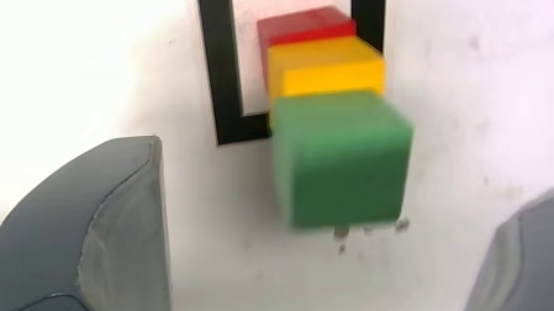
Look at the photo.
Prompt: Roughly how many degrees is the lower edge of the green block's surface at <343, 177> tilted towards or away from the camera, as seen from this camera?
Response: 32° away from the camera.

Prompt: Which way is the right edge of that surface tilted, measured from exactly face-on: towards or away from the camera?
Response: Away from the camera.

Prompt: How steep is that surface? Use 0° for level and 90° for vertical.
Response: 3°.

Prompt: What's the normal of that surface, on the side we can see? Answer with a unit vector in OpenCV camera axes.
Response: x=0.15, y=0.48, z=-0.86

